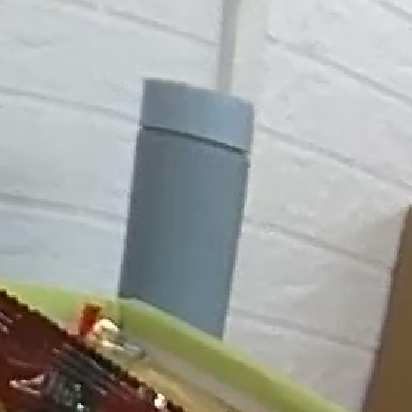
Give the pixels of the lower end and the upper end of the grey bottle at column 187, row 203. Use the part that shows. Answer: column 172, row 324 and column 197, row 84
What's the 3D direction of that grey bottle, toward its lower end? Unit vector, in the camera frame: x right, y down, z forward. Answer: [-0.18, 0.98, 0.01]
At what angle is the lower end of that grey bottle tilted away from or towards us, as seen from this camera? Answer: 1° away from us.
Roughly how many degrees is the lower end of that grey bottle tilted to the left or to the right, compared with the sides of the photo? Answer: 6° to the left.
